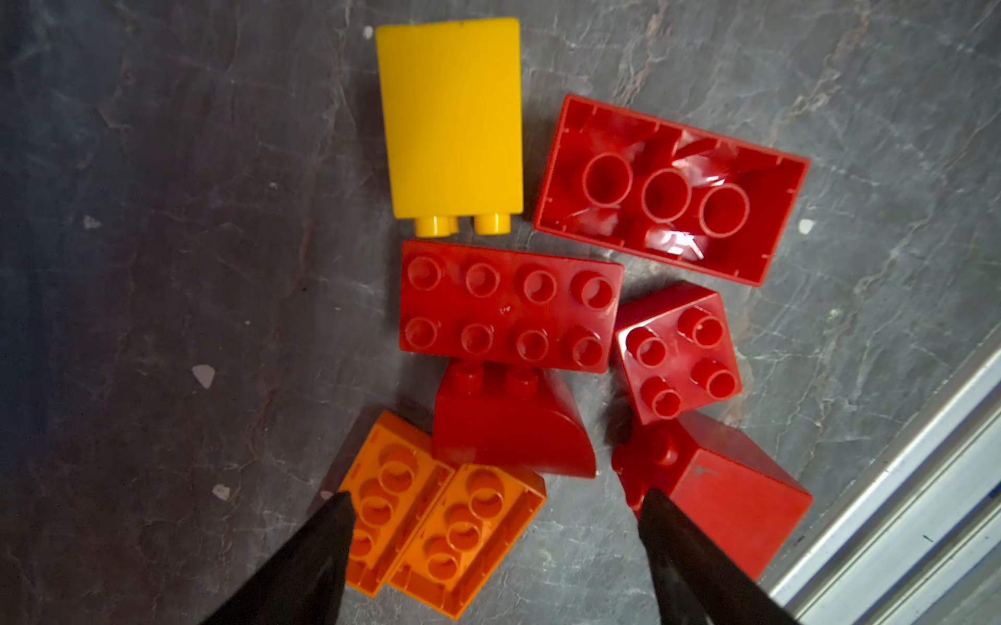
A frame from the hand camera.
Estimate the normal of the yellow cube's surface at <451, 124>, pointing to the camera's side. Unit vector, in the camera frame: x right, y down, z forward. x=-0.01, y=0.26, z=-0.97
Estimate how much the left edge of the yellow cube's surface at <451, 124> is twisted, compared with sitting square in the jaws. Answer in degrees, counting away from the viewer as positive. 2
